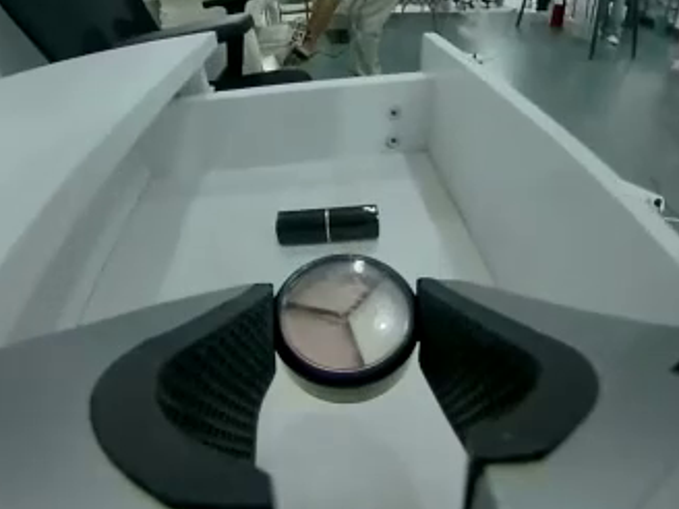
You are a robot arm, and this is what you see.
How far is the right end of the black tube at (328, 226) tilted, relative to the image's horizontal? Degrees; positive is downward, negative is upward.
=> -5
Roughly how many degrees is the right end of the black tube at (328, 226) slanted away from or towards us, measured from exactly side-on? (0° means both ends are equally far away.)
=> 2° towards us
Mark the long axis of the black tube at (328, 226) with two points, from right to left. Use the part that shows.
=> (379, 221) and (277, 229)
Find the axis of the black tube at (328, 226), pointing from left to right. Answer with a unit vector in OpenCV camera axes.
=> x=1.00, y=-0.09, z=-0.01
